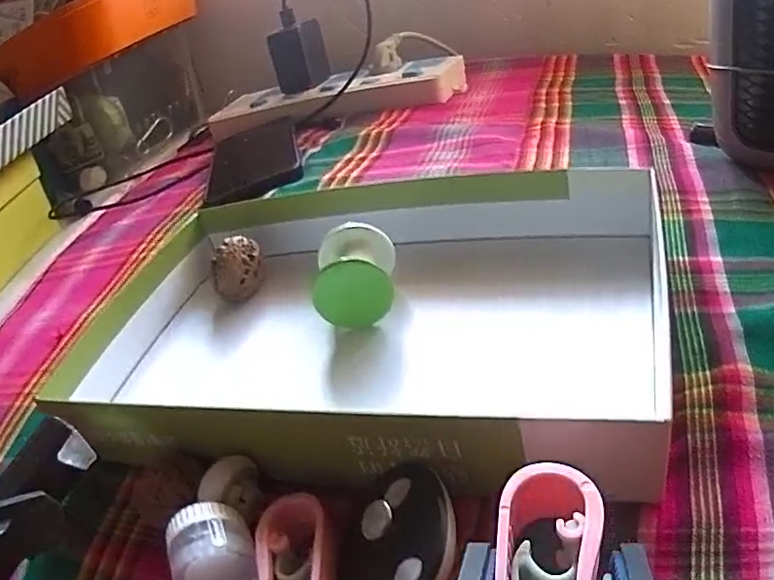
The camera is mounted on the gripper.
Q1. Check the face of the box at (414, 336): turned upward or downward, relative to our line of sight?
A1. upward

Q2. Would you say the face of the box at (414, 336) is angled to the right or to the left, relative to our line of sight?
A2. to the left

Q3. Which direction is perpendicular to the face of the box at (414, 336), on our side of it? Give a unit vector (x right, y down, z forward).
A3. x=-0.26, y=-0.80, z=-0.55

